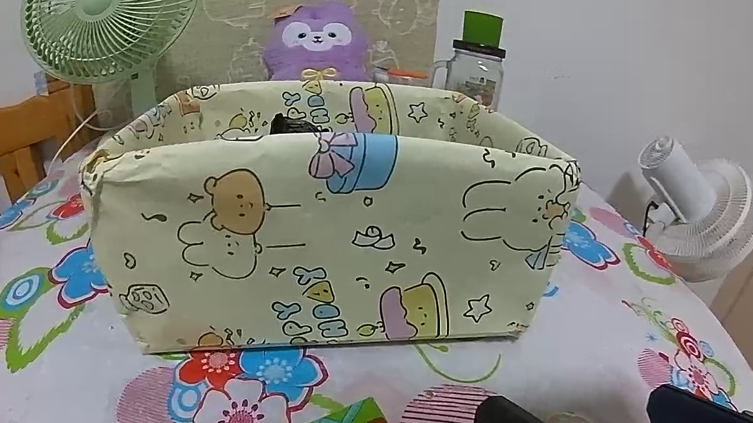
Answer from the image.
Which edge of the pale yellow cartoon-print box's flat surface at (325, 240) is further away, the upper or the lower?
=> The lower edge
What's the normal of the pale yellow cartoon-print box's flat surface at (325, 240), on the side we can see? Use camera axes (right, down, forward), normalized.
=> [0.19, 0.47, -0.86]
